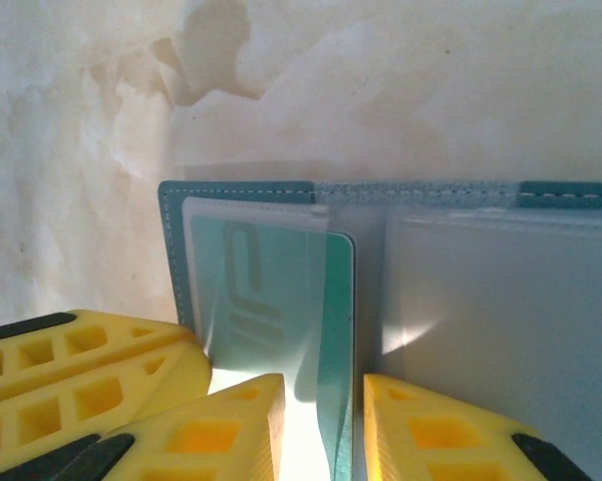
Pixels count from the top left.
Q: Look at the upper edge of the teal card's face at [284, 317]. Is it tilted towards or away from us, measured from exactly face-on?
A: towards
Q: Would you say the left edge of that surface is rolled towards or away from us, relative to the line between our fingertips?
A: away
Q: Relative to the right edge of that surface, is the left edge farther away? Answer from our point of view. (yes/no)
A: yes
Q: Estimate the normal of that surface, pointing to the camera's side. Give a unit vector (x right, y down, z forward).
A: (-0.55, 0.18, -0.82)
